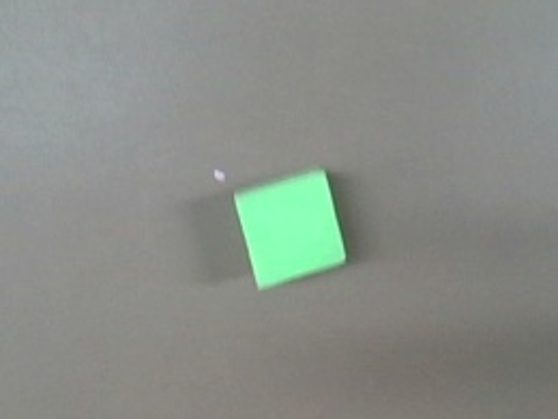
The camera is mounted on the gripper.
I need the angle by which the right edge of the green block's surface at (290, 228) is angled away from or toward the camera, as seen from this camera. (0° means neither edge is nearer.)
4 deg away from the camera
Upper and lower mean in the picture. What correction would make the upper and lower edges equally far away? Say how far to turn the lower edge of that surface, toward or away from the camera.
turn it 5 deg toward the camera
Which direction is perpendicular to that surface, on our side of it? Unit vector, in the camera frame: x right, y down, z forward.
x=0.06, y=0.07, z=-1.00
